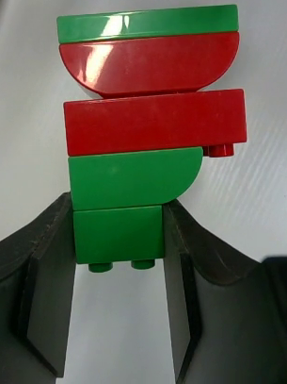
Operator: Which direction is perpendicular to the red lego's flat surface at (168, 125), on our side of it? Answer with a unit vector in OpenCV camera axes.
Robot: (0.06, 0.16, -0.99)
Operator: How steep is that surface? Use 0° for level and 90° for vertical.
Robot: 11 deg
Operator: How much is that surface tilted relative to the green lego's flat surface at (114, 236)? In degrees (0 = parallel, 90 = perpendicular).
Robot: 1 deg
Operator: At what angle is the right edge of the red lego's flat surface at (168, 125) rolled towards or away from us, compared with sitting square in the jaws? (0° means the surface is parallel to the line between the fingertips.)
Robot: 2 deg away
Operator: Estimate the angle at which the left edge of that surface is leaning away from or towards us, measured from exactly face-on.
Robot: 7 deg towards
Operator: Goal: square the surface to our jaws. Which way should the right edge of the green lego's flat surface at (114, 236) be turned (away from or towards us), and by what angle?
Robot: Turn it 2 deg towards us
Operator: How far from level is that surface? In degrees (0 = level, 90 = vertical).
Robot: 10 deg
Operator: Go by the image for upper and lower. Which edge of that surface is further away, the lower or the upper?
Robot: Lower
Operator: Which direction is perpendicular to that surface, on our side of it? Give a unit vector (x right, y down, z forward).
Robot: (0.05, 0.15, -0.99)
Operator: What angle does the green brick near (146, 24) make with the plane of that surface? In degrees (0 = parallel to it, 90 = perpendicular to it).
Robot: 0 deg
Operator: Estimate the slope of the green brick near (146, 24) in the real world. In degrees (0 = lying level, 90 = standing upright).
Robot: 4 deg
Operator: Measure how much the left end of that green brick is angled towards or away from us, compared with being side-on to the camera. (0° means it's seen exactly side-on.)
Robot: 4 deg towards
